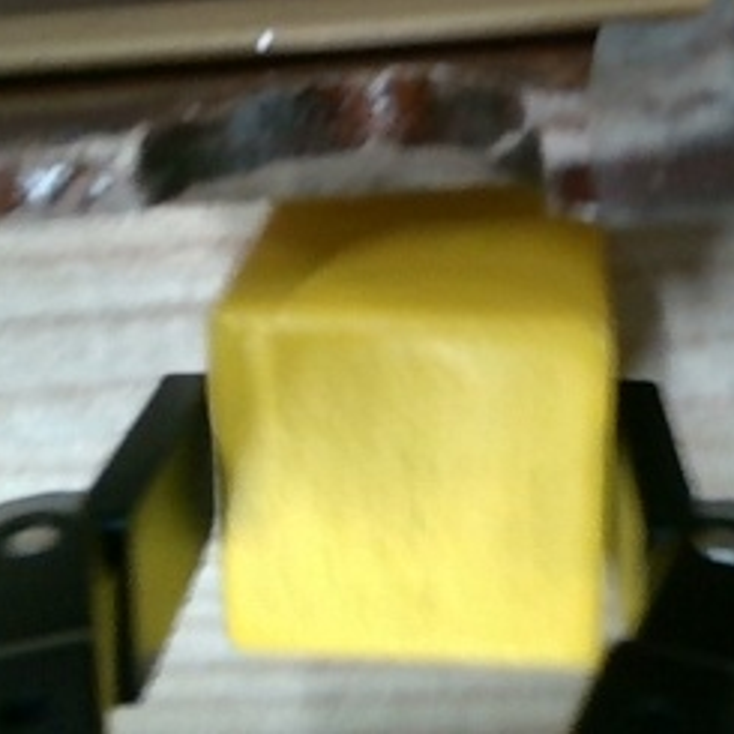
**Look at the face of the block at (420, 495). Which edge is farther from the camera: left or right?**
The left edge.

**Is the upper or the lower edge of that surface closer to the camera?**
The upper edge.

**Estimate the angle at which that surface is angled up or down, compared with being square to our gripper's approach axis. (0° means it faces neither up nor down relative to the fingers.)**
Down by 2 degrees.

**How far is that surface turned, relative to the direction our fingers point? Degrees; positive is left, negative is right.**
5

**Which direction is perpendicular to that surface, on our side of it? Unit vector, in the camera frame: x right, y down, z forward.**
[-0.17, 0.42, -0.89]

